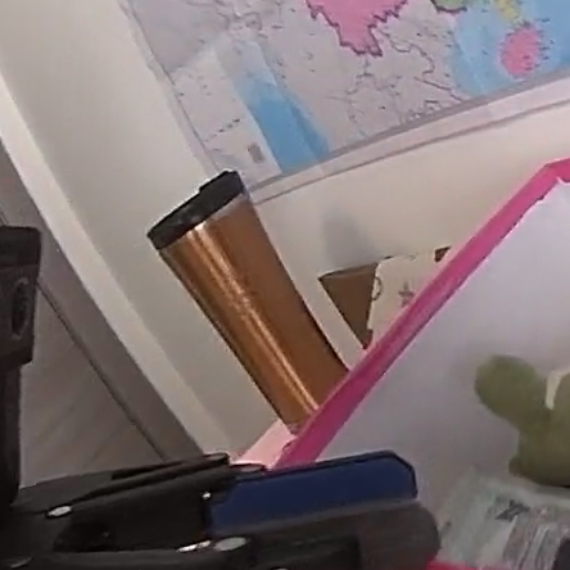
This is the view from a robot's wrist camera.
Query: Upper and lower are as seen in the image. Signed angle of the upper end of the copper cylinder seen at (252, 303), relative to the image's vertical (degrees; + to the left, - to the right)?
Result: 30
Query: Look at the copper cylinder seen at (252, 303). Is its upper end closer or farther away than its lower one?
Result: Closer.
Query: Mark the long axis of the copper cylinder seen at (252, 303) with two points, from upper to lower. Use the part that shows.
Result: (191, 192) and (319, 411)
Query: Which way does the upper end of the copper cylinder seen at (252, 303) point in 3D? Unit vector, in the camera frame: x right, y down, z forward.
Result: [-0.50, -0.83, -0.26]
